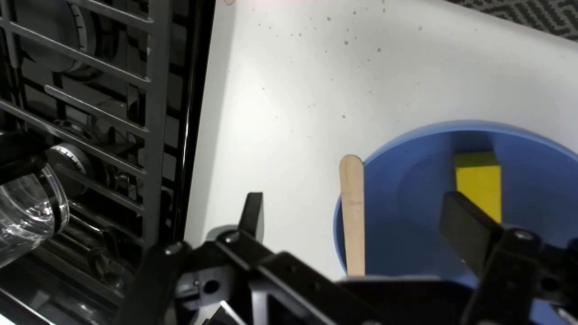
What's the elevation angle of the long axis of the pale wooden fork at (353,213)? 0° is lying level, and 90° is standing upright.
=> 2 deg
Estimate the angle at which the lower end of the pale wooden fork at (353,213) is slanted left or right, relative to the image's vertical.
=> Right by 3 deg
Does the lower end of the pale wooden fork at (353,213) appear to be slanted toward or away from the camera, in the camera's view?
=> Away
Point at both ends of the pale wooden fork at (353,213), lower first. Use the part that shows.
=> (356,276) and (350,154)
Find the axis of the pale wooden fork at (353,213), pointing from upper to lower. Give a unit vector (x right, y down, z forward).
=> [0.12, 0.91, 0.40]
